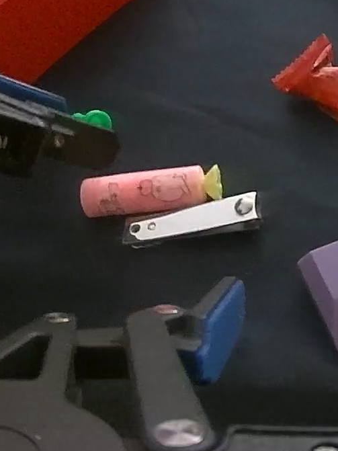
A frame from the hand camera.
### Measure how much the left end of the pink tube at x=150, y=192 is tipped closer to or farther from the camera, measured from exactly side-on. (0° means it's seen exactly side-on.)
16° farther from the camera.

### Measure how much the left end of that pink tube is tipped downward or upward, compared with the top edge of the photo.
8° downward.

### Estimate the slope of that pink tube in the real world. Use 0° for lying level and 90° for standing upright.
0°.

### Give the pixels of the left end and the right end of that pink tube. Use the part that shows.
x=80, y=202 and x=220, y=182

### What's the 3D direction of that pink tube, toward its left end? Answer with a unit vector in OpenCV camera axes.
[-0.96, 0.13, 0.25]

